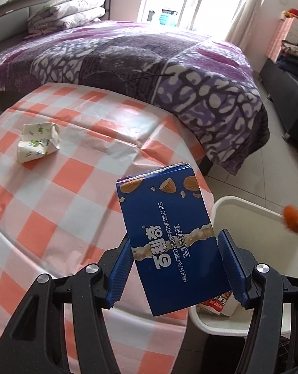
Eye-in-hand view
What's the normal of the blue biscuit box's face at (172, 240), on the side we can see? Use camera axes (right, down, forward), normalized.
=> (-0.10, -0.32, -0.94)
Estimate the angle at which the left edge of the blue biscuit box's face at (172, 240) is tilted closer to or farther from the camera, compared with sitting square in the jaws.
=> 2 degrees closer
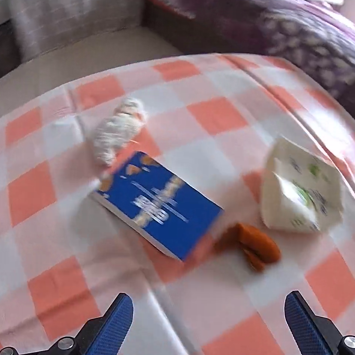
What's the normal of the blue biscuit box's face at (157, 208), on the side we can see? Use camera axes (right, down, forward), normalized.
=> (0.07, -0.56, -0.83)
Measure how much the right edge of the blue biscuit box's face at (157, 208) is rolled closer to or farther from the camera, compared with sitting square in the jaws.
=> 10 degrees farther
